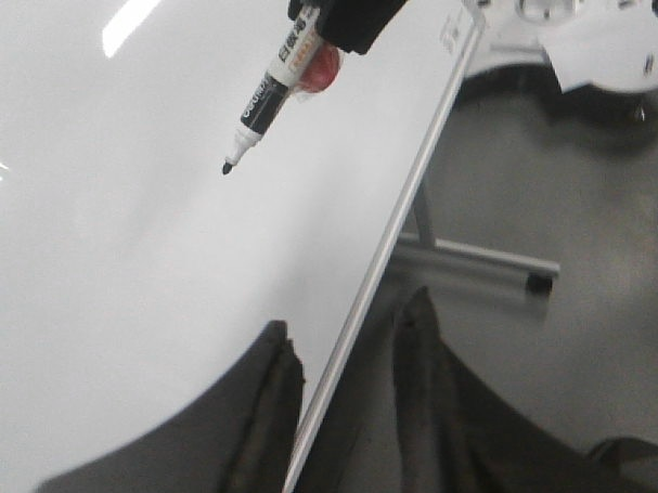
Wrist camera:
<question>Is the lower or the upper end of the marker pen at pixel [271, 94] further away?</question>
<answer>lower</answer>
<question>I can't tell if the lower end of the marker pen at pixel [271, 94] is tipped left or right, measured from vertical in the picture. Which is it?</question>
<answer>left</answer>
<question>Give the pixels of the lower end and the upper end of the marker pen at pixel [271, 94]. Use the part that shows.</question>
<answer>[224, 174] and [322, 10]</answer>
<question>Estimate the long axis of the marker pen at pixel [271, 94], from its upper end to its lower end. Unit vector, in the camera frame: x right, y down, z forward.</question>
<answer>x=-0.54, y=0.67, z=0.51</answer>
